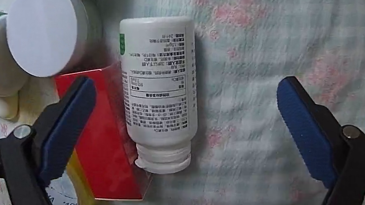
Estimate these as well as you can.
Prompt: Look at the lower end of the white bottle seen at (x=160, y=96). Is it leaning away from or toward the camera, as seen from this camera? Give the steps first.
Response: Ends: lower (x=166, y=173); upper (x=157, y=17)
Axis, upper to lower (right, down, forward): x=0.03, y=0.94, z=0.34
Result: Away from the camera

